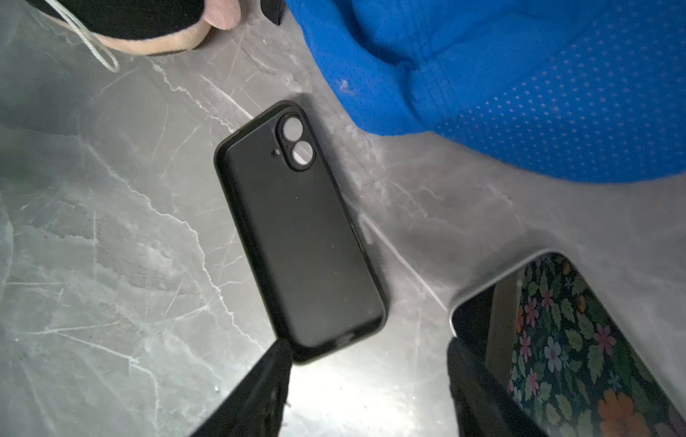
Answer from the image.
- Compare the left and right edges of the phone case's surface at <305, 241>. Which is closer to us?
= right
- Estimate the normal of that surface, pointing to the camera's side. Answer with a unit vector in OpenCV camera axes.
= [-0.27, -0.04, -0.96]
